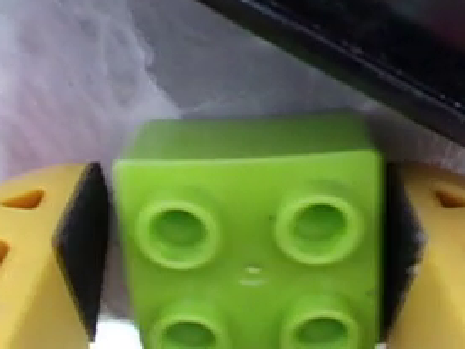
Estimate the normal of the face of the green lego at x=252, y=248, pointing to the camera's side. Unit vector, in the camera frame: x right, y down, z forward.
[-0.06, 0.27, -0.96]
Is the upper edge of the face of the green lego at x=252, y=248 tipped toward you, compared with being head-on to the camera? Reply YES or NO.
YES
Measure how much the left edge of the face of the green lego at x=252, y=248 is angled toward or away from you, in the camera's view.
2 degrees away.
